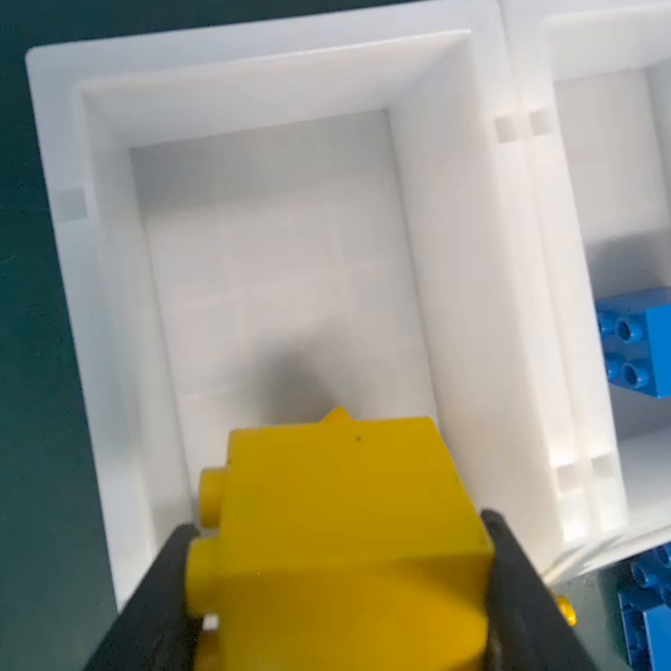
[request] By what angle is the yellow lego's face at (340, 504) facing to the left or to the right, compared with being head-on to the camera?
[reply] right by 2°
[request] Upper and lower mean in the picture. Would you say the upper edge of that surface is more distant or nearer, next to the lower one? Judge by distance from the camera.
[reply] more distant
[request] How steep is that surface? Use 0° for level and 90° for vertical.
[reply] 72°
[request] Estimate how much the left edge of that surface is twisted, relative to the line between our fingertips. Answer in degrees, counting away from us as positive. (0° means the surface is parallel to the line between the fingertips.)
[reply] -1
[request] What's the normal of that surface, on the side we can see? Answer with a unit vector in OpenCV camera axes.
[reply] [0.02, -0.89, -0.46]
